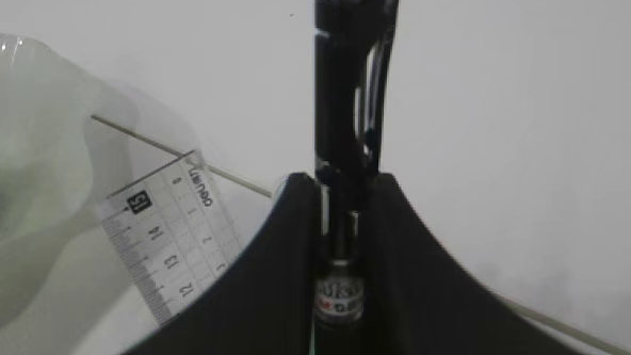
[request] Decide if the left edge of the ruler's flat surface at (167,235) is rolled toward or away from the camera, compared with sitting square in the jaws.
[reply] Toward
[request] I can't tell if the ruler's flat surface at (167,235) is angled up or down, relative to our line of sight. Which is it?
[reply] Down
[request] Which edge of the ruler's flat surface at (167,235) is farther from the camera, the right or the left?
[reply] Right
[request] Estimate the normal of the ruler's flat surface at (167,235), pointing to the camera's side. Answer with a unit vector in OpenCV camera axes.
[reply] x=0.55, y=0.23, z=-0.80
